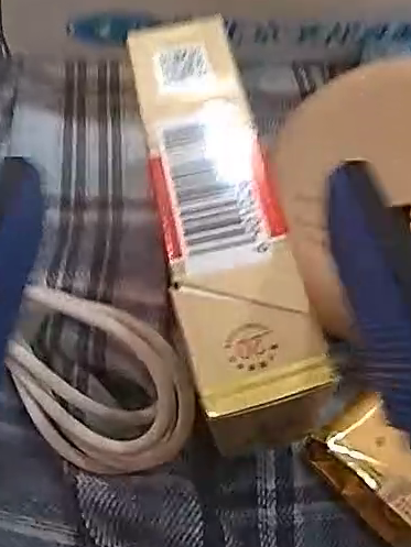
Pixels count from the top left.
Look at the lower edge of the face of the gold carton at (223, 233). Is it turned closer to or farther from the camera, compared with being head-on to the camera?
Closer
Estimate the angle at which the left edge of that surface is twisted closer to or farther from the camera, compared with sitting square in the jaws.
6° farther
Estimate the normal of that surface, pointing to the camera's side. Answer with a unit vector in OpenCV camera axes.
x=-0.05, y=-0.39, z=-0.92
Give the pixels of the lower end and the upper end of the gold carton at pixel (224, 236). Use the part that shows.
(270, 447) and (177, 23)
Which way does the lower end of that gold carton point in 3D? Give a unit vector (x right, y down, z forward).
x=0.18, y=0.90, z=-0.39
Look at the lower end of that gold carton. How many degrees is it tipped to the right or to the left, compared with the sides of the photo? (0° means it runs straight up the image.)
12° right
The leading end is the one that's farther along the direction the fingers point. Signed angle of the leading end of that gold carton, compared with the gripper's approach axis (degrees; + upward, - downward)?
28
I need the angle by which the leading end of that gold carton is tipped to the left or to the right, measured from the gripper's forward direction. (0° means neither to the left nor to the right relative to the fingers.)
10° left
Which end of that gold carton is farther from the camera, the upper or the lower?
Upper
